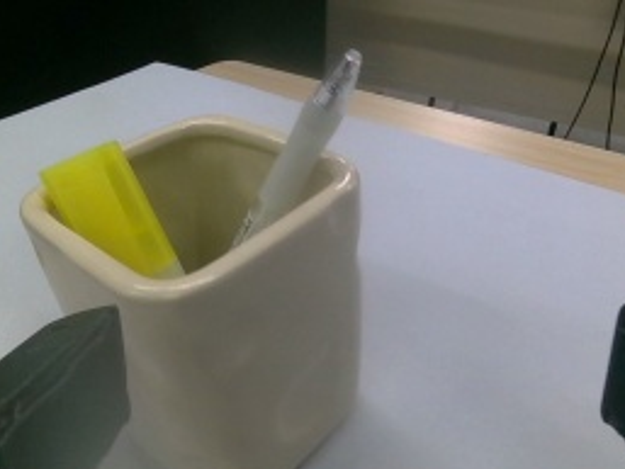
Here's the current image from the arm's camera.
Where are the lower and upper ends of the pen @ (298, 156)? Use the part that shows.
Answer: (241, 251) and (359, 53)
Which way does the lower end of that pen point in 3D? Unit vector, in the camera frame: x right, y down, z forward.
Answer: (-0.48, 0.69, 0.54)
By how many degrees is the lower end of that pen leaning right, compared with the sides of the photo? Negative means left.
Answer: -31
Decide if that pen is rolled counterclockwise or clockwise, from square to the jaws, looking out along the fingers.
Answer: Clockwise.
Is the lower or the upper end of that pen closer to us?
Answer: Upper.
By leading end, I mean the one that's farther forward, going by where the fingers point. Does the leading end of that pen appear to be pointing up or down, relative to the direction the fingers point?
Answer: Down.
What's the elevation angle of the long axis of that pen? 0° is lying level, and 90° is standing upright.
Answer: 58 degrees.
